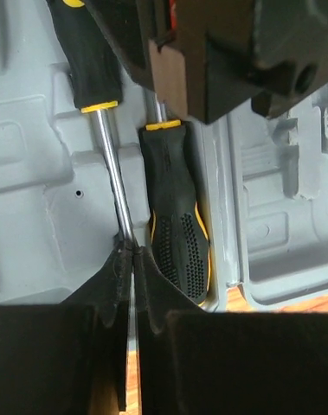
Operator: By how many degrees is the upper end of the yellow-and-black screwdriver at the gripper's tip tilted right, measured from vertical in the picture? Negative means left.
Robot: -10
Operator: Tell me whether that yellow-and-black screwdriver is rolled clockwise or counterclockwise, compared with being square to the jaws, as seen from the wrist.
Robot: counterclockwise
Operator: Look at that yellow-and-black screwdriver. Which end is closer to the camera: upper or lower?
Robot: upper
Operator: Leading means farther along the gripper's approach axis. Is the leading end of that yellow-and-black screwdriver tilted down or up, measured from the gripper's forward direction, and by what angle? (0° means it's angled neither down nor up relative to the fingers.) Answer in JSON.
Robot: {"direction": "up", "degrees": 49}
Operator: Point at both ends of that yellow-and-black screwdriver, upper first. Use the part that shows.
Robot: (154, 96) and (191, 305)
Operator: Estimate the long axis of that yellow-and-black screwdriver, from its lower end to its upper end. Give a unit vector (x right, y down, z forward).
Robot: x=-0.18, y=-0.97, z=-0.16
